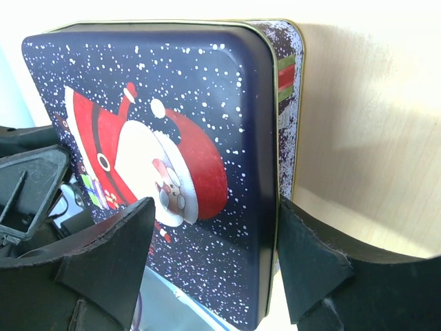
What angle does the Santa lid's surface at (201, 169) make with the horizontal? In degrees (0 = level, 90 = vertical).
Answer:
4°
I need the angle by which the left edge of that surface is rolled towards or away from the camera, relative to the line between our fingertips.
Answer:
40° away
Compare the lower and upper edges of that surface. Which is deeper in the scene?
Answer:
lower
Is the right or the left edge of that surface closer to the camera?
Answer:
right
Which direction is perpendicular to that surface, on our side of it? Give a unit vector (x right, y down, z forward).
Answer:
[-0.64, 0.39, -0.66]
